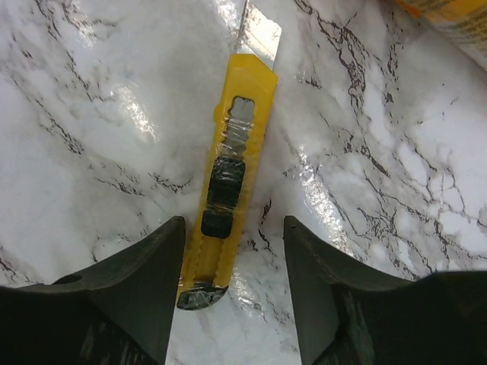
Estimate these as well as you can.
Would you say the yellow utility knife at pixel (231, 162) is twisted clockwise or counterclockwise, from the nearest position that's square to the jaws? clockwise
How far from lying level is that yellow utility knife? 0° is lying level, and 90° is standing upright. 3 degrees
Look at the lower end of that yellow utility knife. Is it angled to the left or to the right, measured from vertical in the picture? to the left
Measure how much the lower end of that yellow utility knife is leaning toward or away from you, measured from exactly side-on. 10 degrees away from me
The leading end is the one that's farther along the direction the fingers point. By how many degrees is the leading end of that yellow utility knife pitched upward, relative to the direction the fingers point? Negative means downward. 52
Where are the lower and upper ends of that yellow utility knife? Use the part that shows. (199, 311) and (265, 5)
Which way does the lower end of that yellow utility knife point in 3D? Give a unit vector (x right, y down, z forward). (-0.22, 0.96, 0.19)
